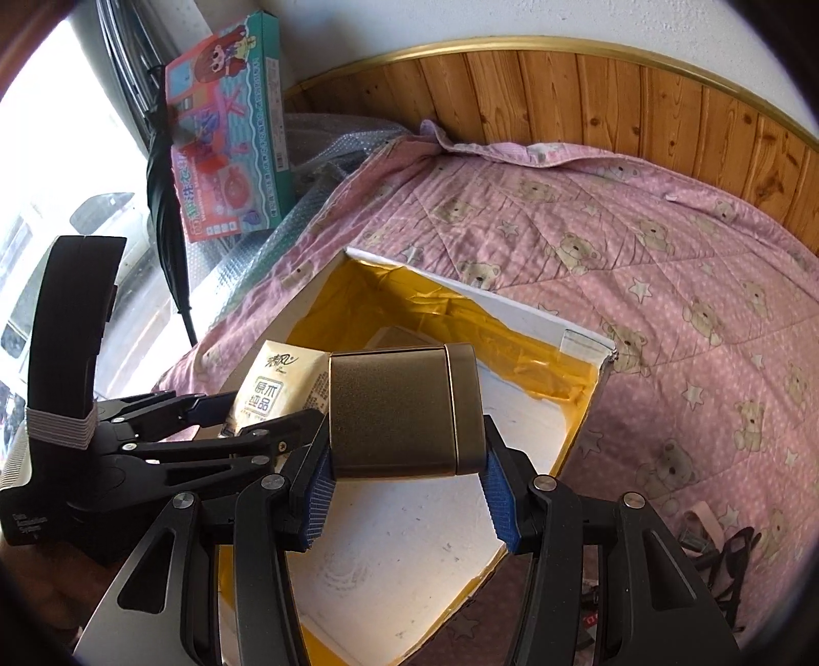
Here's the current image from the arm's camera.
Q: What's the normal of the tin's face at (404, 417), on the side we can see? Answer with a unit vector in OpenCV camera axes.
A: x=-0.04, y=-0.39, z=-0.92
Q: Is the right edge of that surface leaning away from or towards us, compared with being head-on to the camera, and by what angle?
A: Towards by 3°
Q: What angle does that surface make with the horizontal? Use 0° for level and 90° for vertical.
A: 17°
